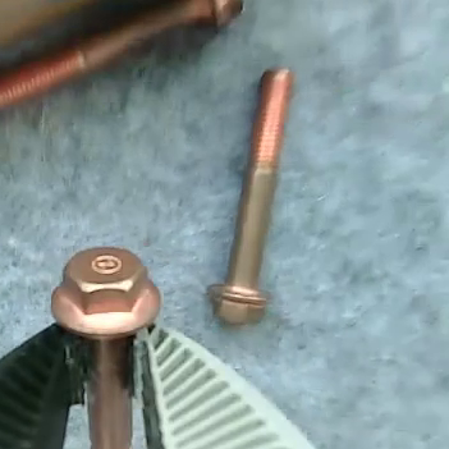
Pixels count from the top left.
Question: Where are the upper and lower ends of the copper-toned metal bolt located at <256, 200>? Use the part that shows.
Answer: <280, 69> and <235, 324>

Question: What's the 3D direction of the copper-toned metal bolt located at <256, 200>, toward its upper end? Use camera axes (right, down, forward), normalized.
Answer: [0.16, -0.99, -0.01]

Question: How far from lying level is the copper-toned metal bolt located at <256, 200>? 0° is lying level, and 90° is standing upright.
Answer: 6 degrees

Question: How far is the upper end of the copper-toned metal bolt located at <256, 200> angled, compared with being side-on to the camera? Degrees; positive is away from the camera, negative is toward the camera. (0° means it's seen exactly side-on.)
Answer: 3

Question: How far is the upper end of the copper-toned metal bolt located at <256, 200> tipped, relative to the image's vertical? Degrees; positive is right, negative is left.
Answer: 10

